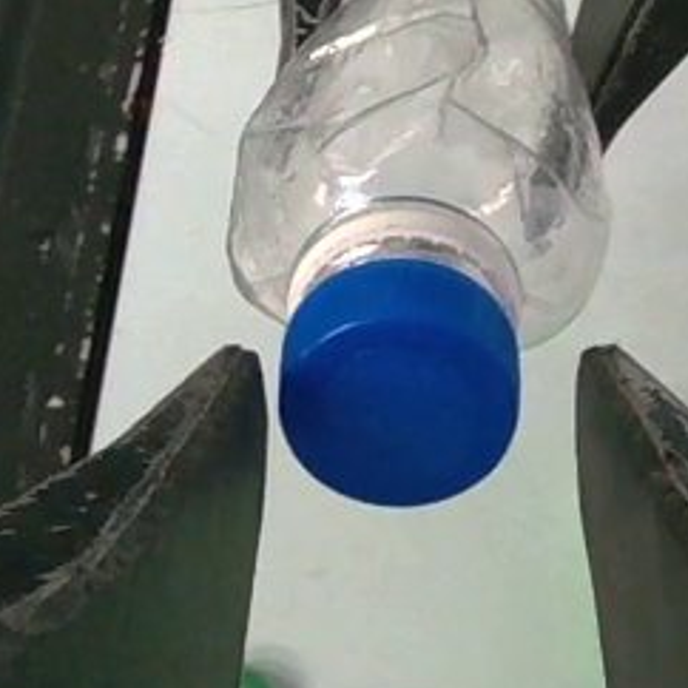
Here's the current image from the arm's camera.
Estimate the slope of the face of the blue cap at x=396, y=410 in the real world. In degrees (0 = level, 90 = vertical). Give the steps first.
Normal (right, down, forward): (-0.09, 0.49, -0.87)
Up: (0.14, -0.20, -0.97)
Result: 43 deg

